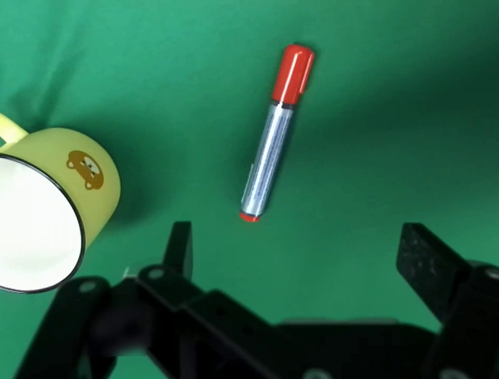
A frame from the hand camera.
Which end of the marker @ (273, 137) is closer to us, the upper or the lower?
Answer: The upper end.
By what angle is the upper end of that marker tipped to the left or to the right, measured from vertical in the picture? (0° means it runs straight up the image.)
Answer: 17° to the right.
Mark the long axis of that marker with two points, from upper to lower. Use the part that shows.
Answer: (301, 45) and (247, 221)
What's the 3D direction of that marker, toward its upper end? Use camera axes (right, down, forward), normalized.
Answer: [0.26, -0.88, -0.39]
